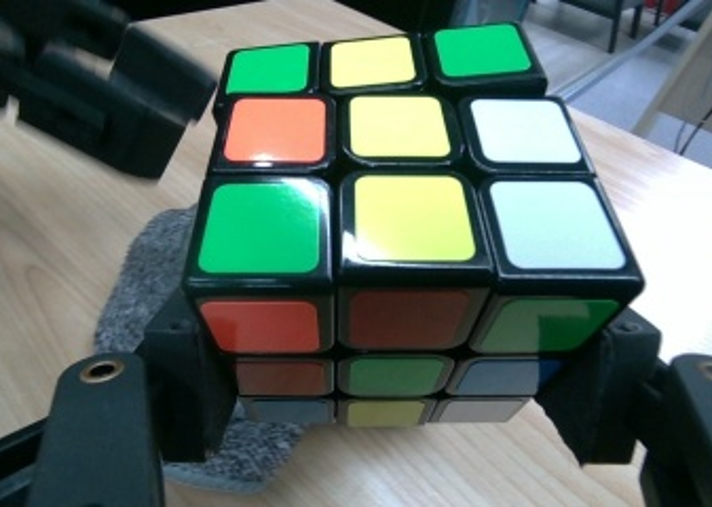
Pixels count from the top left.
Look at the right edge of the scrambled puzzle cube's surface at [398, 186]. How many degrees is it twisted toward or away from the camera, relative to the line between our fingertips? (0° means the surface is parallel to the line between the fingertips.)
0°.

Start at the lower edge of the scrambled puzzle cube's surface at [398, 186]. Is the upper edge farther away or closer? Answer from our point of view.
Farther away.

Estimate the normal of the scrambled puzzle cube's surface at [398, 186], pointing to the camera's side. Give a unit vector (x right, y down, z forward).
(0.03, -0.52, -0.86)

